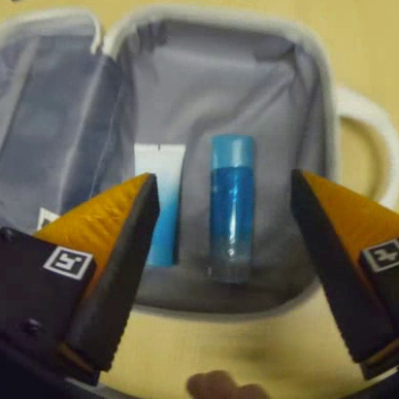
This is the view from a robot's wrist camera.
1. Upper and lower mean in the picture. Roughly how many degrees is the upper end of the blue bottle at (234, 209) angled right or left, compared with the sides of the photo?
left by 1 degree
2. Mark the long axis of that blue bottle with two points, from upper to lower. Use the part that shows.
(232, 134) and (235, 281)
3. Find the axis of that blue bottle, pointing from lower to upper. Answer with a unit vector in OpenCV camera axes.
x=0.00, y=-1.00, z=0.02
